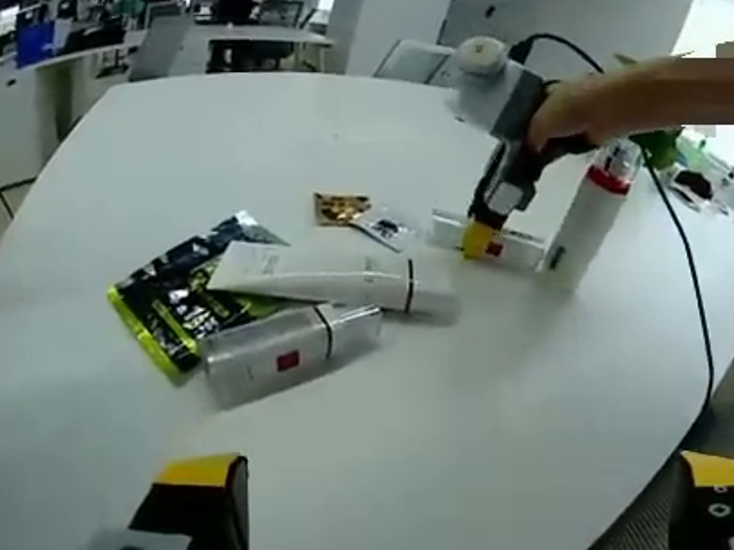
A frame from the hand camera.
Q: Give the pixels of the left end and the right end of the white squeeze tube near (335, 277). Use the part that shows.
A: (210, 264) and (460, 290)
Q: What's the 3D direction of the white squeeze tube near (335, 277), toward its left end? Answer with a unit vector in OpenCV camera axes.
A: (-0.99, -0.11, 0.01)
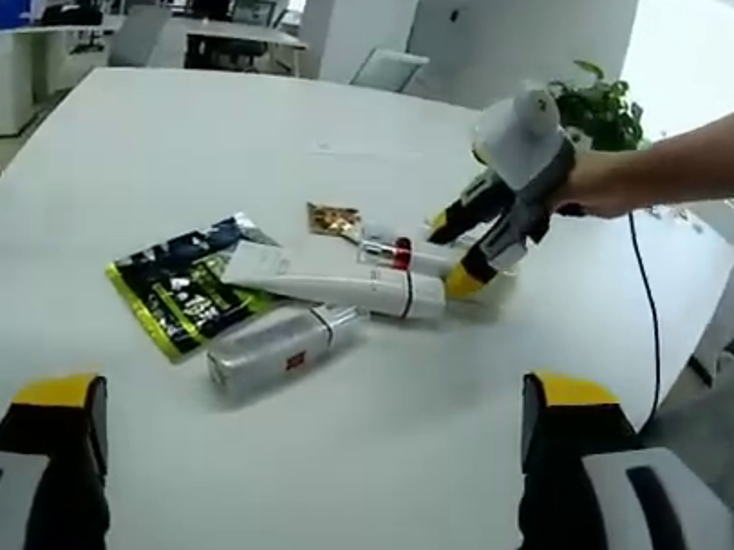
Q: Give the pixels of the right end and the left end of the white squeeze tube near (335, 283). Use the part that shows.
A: (445, 301) and (226, 260)
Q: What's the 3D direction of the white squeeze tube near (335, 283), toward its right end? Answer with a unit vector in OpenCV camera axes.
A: (0.98, 0.18, 0.08)
